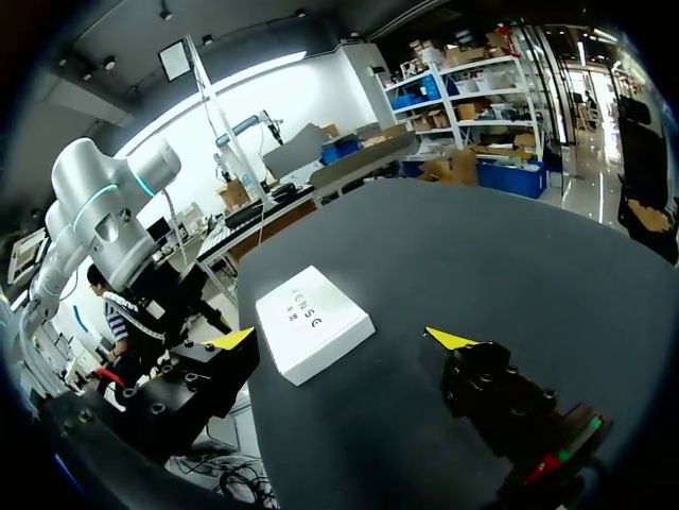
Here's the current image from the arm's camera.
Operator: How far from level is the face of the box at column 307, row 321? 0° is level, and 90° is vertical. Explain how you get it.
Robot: Normal (right, down, forward): (-0.37, -0.78, -0.50)
Up: (-0.38, -0.79, -0.47)
Result: 2°.
